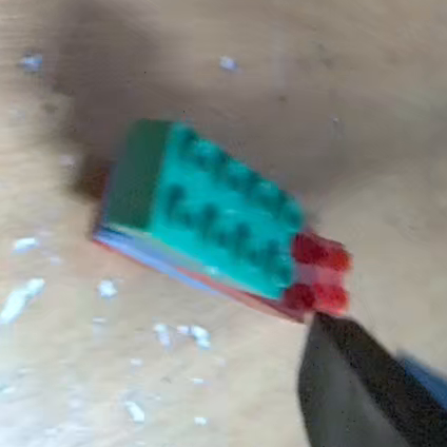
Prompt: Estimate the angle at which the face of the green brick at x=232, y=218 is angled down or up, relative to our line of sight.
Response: down by 8°

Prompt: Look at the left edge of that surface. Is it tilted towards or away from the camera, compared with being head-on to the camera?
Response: towards

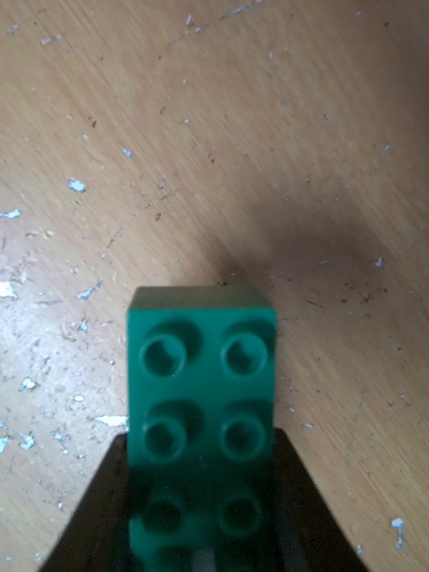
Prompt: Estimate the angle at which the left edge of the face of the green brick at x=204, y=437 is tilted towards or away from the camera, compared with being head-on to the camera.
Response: towards by 5°

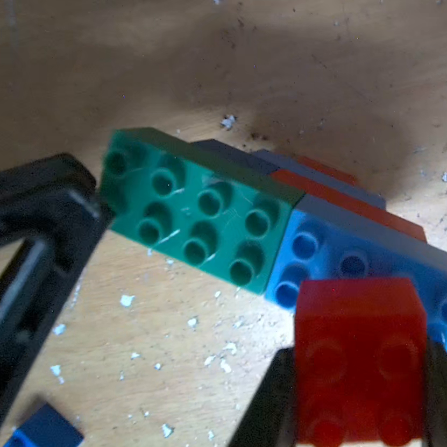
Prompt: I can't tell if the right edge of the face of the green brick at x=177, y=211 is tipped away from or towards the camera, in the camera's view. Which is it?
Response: towards

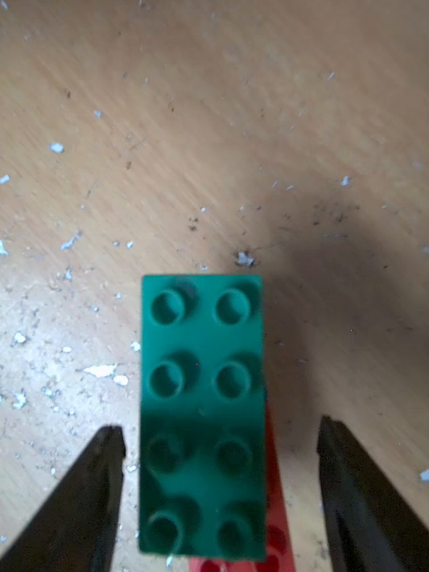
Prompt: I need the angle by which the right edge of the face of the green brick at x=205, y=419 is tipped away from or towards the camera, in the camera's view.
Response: towards by 3°

